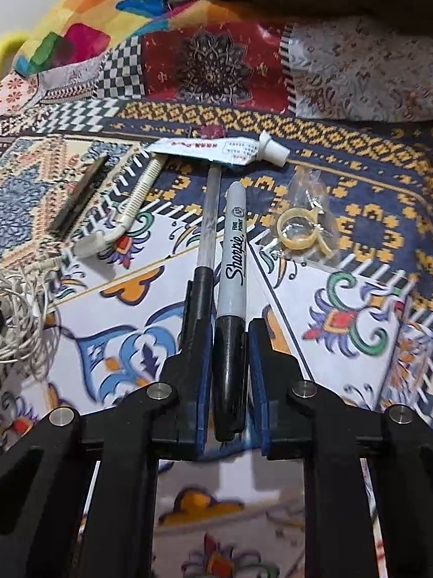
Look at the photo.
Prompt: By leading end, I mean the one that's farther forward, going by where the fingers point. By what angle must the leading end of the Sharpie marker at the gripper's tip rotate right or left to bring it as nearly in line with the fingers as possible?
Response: turn it left by 3 degrees

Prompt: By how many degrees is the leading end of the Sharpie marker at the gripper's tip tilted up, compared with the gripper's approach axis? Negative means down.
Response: 37

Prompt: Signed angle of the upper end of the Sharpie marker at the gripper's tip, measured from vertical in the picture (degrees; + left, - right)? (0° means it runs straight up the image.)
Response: -2

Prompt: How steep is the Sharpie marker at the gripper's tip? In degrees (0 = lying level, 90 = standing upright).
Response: 8 degrees

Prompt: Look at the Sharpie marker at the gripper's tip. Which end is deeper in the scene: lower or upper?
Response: upper

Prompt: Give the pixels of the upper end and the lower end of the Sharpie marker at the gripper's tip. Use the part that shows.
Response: (x=235, y=182) and (x=228, y=441)

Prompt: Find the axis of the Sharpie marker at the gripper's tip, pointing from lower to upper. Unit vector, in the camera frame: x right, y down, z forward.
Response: [0.05, -0.85, 0.52]

